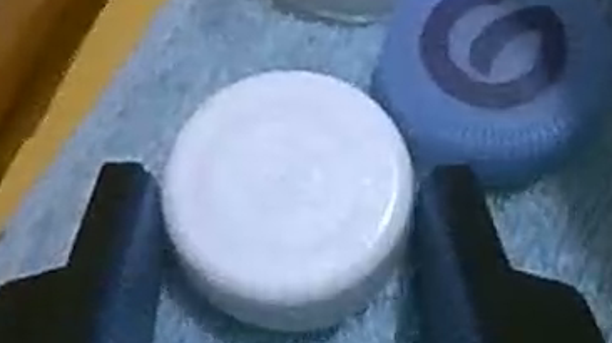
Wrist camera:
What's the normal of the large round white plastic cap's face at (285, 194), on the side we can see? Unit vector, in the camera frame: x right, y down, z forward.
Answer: (-0.06, -0.42, -0.91)
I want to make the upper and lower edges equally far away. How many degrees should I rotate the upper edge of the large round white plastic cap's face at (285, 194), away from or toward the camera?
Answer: turn it 24 degrees toward the camera
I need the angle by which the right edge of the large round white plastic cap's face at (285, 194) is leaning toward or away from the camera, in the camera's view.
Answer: 5 degrees toward the camera
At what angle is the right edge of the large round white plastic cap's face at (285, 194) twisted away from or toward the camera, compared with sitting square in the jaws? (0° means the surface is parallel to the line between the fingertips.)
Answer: 5 degrees toward the camera
